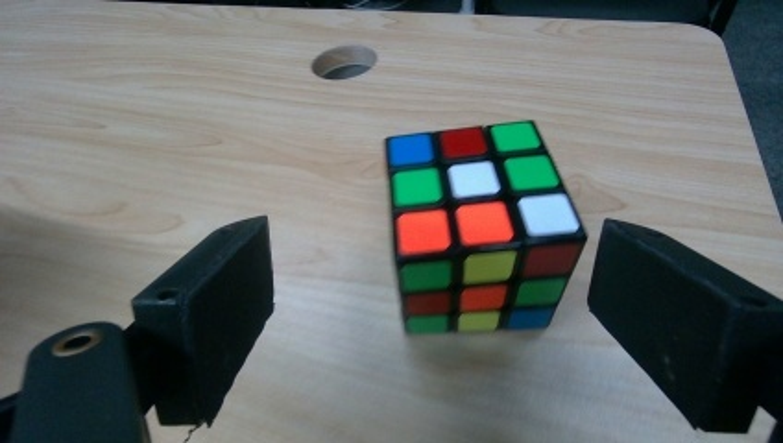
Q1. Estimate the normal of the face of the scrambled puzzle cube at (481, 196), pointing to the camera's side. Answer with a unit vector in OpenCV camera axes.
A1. [-0.10, -0.61, -0.78]

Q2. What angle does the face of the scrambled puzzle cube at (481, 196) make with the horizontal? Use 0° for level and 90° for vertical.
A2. 1 degree.

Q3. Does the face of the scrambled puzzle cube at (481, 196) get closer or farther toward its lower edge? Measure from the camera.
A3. Closer.

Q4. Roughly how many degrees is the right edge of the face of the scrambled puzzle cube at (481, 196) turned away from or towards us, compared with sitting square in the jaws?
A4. 6 degrees towards us.

